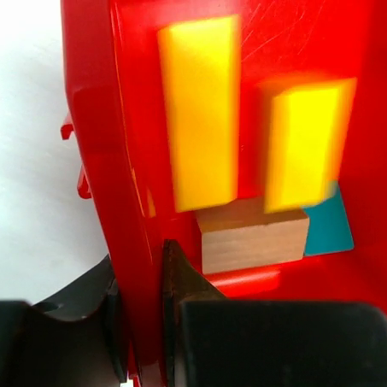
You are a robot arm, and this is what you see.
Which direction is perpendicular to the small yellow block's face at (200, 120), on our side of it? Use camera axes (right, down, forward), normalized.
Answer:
[0.16, 0.43, -0.89]
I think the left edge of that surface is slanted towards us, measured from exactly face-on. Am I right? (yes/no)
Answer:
Yes.
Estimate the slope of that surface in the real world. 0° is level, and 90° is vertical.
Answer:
5°.
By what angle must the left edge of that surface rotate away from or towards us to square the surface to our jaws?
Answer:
Turn it 5° away from us.
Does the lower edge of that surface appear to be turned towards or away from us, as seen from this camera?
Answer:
Away.
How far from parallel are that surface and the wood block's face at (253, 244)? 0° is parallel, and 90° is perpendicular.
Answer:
4°.
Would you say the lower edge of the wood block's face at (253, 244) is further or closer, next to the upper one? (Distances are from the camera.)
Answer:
Further.
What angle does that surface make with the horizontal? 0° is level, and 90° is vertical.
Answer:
9°.
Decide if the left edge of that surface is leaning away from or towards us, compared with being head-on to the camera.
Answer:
Towards.
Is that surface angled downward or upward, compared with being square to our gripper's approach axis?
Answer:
Up.
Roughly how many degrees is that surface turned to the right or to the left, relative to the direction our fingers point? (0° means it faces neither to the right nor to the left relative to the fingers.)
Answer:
8° right.
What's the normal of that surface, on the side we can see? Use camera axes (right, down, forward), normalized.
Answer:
[0.21, 0.48, -0.86]
